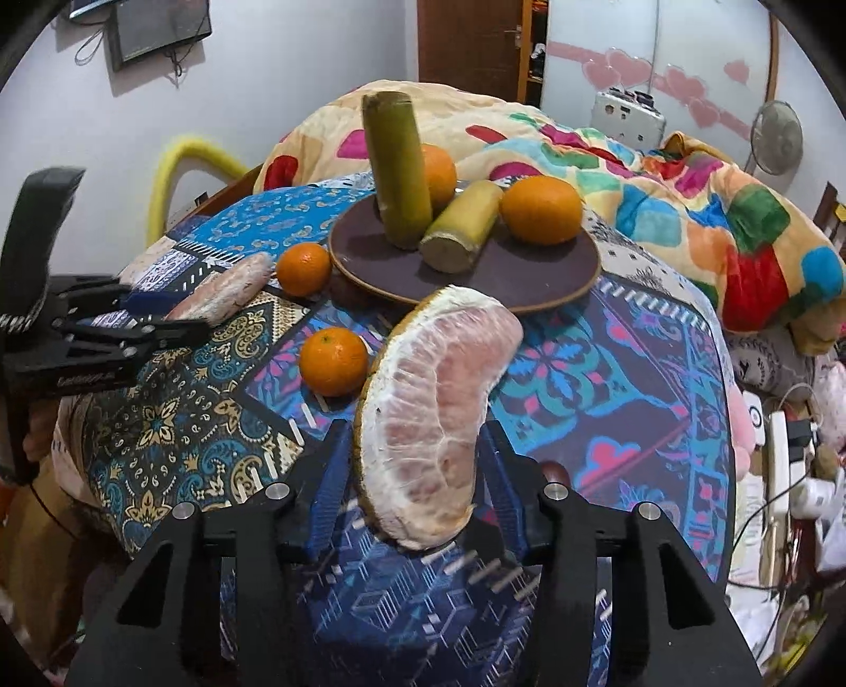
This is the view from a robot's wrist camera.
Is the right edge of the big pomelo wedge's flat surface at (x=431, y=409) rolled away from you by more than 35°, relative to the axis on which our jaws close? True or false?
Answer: false
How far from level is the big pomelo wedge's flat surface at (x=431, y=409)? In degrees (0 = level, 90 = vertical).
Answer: 24°
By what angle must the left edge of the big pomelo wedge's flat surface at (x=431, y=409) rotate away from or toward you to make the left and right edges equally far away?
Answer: turn it away from me by 20°
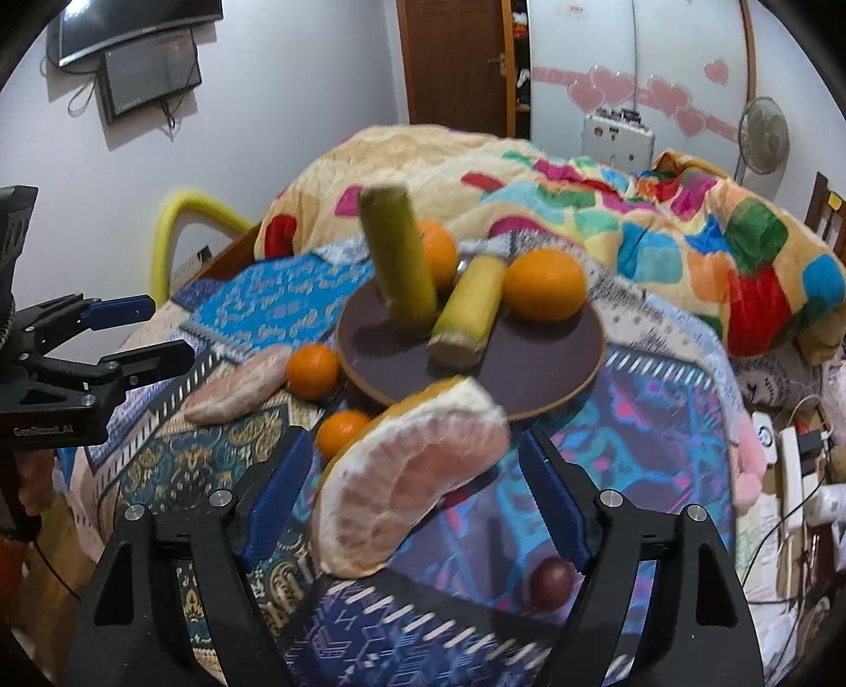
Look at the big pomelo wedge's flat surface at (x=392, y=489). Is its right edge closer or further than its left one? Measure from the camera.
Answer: further
